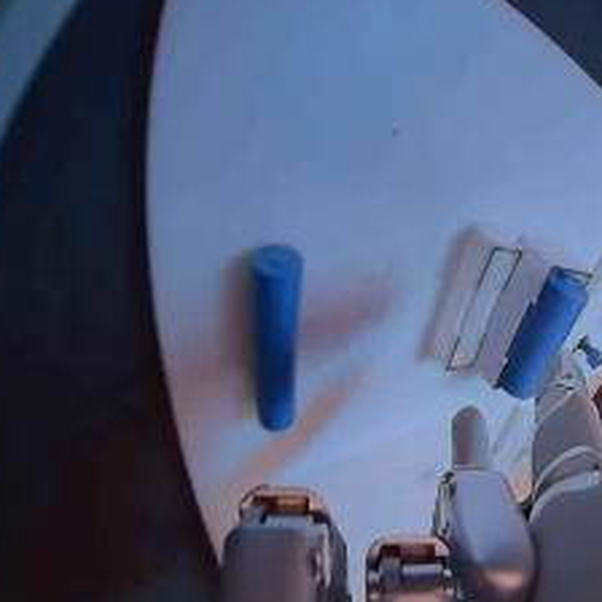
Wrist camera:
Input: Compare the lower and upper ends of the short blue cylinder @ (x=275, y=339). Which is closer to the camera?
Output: Upper.
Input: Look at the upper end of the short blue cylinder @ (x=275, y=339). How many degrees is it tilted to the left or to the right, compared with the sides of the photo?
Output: Right by 1°.
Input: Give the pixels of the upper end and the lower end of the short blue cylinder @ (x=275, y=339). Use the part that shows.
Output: (x=279, y=245) and (x=277, y=431)
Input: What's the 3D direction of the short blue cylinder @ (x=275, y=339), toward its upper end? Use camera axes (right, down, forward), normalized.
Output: x=0.06, y=-0.85, z=-0.52
